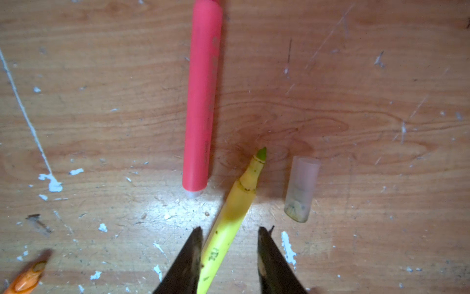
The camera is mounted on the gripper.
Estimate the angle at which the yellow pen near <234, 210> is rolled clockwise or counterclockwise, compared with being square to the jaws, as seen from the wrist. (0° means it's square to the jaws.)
CW by 27°
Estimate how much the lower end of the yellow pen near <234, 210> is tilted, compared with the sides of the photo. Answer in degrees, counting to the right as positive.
-26
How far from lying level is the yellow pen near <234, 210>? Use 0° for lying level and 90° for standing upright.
8°
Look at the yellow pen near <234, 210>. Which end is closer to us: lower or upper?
upper
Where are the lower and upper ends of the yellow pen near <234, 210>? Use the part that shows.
<195, 292> and <264, 147>
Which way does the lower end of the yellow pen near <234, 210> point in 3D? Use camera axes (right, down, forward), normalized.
[-0.44, 0.89, 0.10]
